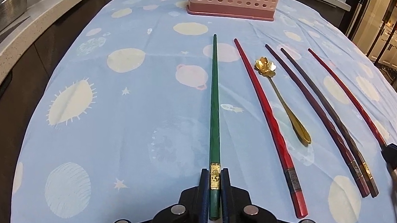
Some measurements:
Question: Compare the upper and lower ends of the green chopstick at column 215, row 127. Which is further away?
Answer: upper

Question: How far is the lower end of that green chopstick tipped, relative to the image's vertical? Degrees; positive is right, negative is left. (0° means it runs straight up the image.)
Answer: 0

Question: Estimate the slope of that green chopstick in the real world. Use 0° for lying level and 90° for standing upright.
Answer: 0°

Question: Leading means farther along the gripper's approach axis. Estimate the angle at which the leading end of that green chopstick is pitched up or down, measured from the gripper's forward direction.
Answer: up by 39°

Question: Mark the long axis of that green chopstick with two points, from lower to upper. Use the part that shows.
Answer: column 215, row 220 and column 214, row 34

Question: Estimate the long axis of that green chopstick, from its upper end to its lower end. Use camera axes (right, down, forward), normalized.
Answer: [-0.05, 0.76, -0.65]

